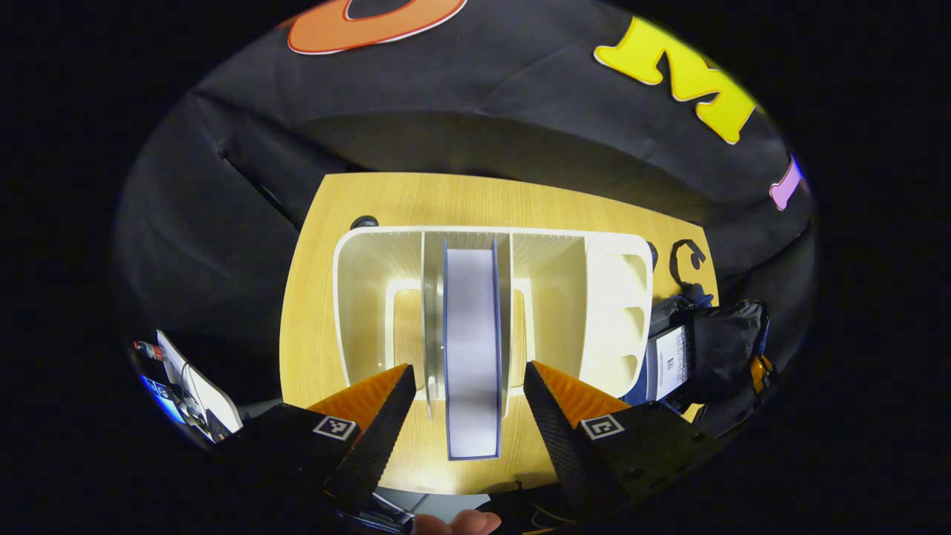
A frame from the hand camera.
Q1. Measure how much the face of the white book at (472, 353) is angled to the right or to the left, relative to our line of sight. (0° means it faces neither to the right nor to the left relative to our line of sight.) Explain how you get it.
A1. Normal (right, down, forward): [0.09, -0.27, -0.96]
Result: right by 4 degrees

